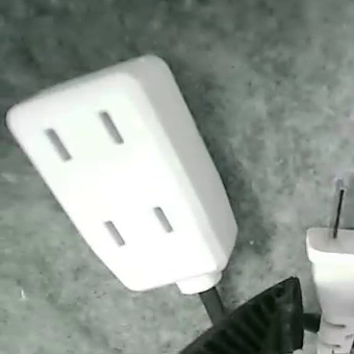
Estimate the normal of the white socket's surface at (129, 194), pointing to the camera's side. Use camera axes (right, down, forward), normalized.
(-0.29, 0.42, -0.86)
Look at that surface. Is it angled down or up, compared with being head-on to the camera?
Down
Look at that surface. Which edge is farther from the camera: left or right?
Left
